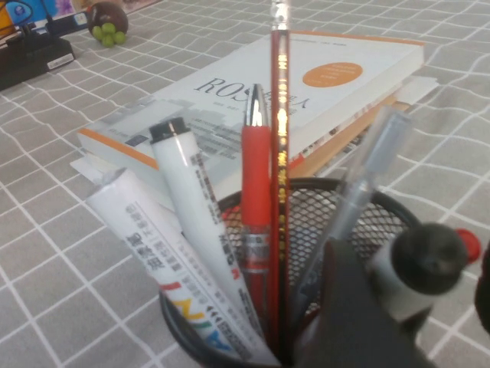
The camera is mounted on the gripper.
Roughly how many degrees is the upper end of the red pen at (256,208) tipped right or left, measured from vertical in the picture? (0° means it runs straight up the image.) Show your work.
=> Ends: upper (254,84); lower (257,336)
Result: left by 1 degree
